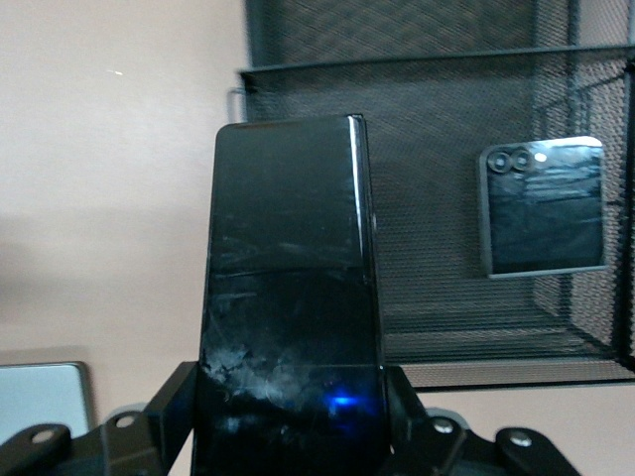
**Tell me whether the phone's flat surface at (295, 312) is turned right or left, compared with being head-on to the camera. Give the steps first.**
Normal (right, down, forward): (-0.11, -0.32, -0.94)
Result: Left

